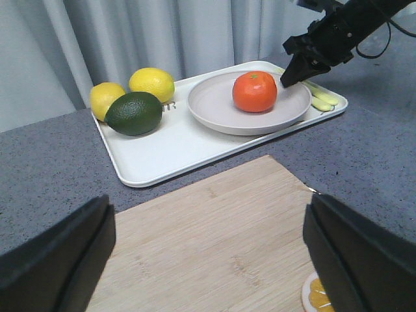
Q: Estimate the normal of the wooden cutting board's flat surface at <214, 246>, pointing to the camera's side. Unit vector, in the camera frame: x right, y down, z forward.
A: x=-0.08, y=-0.81, z=-0.59
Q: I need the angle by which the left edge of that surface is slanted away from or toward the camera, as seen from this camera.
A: Away by 5 degrees
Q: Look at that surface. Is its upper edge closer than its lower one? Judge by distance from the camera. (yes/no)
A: No
